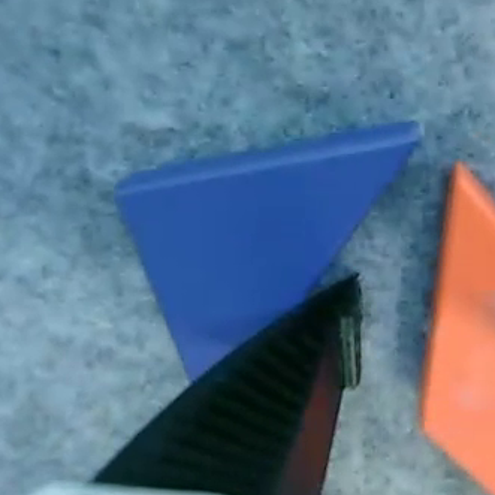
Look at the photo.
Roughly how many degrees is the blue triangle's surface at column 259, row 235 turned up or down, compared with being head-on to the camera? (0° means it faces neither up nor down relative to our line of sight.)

down by 30°

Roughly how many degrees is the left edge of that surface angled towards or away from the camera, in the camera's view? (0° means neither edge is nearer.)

away from the camera by 13°

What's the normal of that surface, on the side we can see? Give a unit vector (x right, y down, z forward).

[-0.21, 0.51, -0.84]

